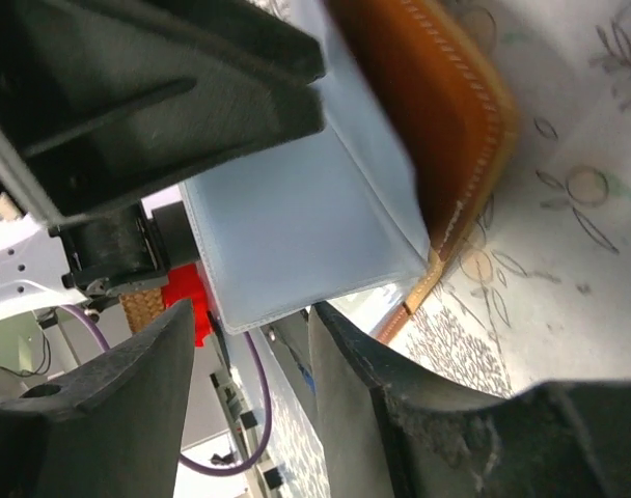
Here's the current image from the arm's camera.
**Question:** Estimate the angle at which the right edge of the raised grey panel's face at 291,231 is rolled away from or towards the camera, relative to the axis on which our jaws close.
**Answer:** towards the camera by 6°

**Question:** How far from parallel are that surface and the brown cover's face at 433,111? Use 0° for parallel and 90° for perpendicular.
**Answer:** 75°

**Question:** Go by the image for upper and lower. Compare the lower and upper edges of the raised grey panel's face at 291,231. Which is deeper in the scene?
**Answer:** the upper edge

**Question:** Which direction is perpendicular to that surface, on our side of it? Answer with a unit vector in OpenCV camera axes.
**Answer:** (0.01, -0.12, -0.99)

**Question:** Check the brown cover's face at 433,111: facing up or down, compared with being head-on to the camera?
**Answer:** down

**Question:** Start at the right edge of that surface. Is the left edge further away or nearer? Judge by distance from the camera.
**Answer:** further away

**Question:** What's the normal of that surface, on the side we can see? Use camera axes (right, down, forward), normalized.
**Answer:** (-0.89, 0.32, -0.32)

